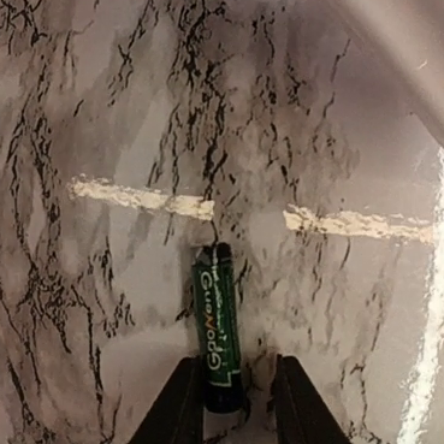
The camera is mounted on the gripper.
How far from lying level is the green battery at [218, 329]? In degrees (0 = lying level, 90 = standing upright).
2°
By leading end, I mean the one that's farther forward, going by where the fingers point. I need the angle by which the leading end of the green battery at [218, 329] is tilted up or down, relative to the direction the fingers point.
56° up
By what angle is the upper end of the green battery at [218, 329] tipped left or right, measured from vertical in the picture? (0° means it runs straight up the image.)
6° left
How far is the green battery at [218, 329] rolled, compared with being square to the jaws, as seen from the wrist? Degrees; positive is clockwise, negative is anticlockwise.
-5
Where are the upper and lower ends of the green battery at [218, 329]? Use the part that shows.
[210, 242] and [227, 415]
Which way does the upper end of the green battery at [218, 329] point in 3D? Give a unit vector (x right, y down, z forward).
(-0.09, -1.00, 0.03)
